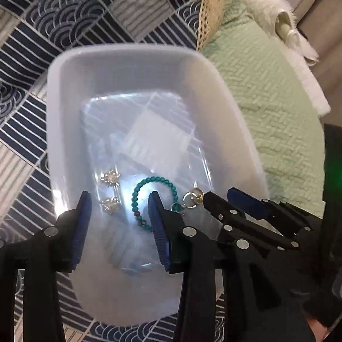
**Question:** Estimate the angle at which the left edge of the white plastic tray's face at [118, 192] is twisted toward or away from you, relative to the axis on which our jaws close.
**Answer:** 5° toward

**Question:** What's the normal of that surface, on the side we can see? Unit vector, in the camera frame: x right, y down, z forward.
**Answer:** (0.38, -0.25, -0.89)

